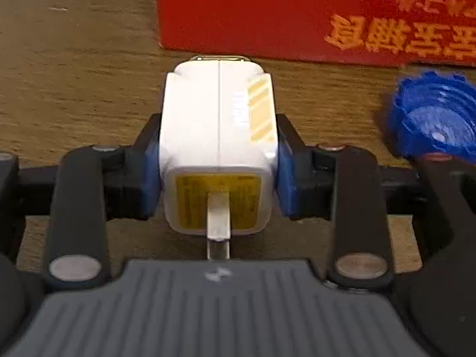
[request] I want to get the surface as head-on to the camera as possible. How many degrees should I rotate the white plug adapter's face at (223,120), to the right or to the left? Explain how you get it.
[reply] Normal (right, down, forward): (0.00, -0.60, -0.80)
Result: turn it to the right by 2°
